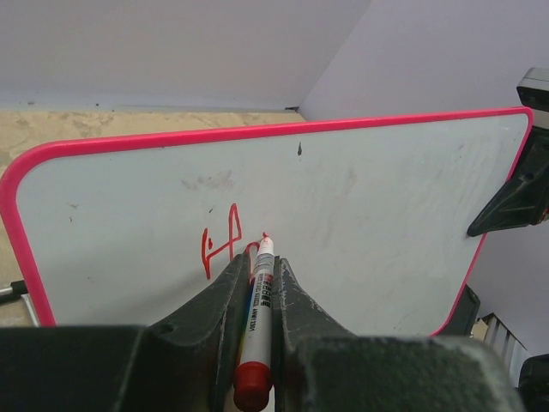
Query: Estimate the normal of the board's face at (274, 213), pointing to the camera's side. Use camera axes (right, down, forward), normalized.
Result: [0.49, 0.41, -0.77]
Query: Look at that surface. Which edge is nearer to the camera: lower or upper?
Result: The upper edge.
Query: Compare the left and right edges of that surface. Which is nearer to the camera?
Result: The left edge.
